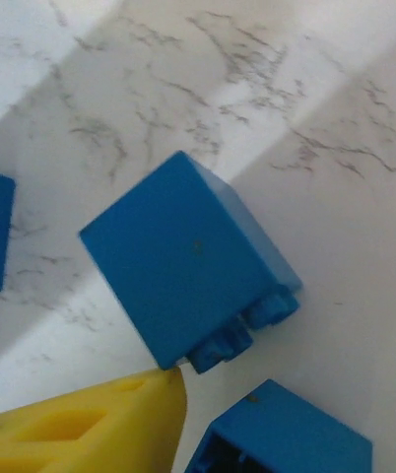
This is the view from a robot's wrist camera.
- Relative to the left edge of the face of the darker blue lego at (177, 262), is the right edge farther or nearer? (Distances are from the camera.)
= nearer
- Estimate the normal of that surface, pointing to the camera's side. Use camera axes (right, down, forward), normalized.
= [-0.43, -0.15, -0.89]
